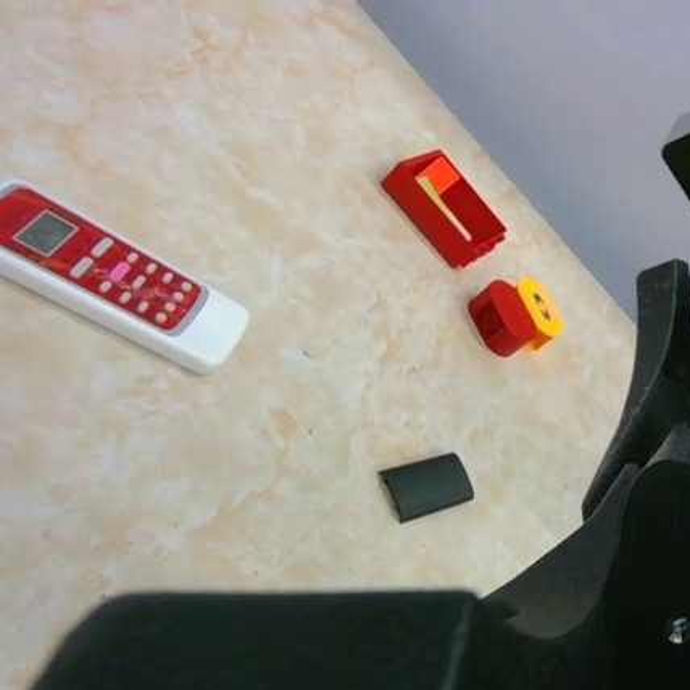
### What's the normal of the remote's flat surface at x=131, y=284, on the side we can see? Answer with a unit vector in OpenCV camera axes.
x=0.46, y=-0.48, z=-0.74

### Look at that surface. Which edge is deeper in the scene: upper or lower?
The upper edge.

